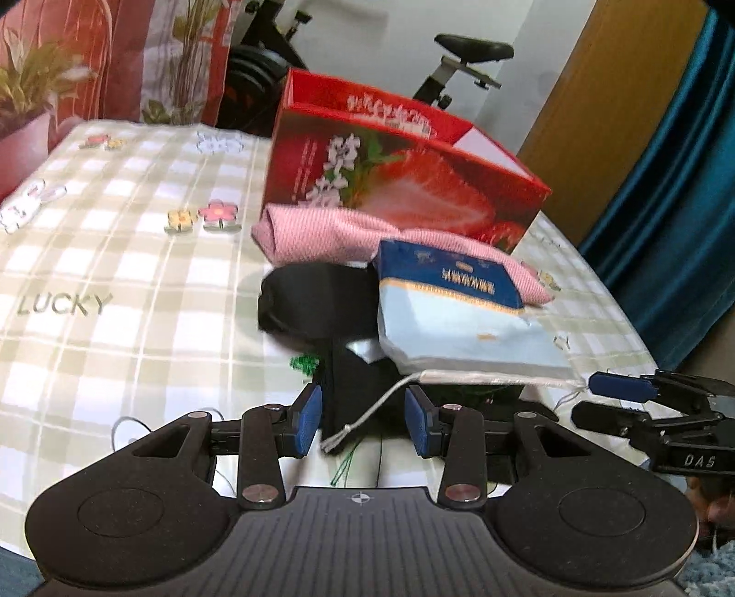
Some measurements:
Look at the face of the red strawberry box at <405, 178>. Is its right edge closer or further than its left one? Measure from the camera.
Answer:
Further
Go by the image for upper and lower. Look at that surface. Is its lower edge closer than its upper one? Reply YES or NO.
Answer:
NO
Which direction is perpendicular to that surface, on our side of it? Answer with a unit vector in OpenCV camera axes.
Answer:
[0.16, 0.71, -0.68]
